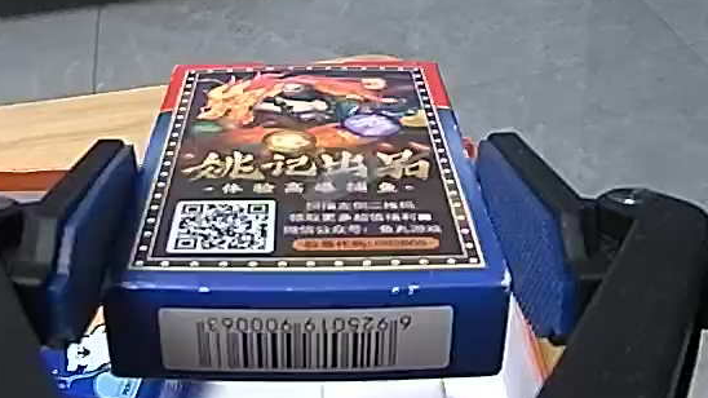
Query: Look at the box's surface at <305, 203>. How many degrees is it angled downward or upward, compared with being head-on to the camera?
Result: upward by 61°
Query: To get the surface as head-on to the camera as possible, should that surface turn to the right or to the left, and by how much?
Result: 0°
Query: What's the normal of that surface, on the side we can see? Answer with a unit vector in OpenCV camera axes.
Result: x=0.02, y=-0.88, z=-0.47
